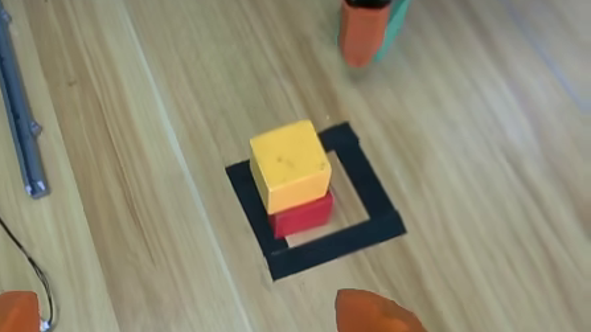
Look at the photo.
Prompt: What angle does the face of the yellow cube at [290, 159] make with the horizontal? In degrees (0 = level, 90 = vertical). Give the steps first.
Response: Normal (right, down, forward): [0.03, -0.48, -0.88]
Up: [0.04, -0.49, -0.87]
Result: 1°.

